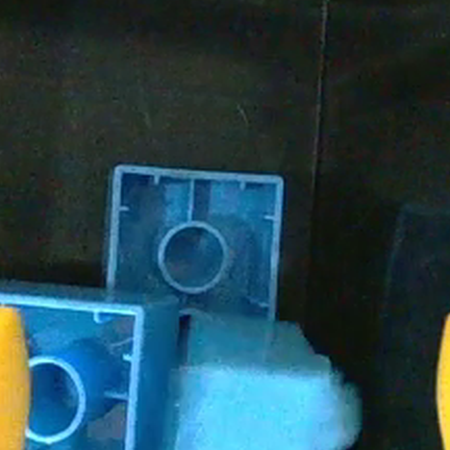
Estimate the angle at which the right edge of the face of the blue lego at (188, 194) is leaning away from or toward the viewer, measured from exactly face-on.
3° away from the viewer

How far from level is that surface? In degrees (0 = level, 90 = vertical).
6°

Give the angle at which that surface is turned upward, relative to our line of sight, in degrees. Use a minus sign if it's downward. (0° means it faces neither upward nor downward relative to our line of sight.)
-1

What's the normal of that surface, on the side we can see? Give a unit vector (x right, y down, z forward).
x=0.09, y=0.06, z=-0.99

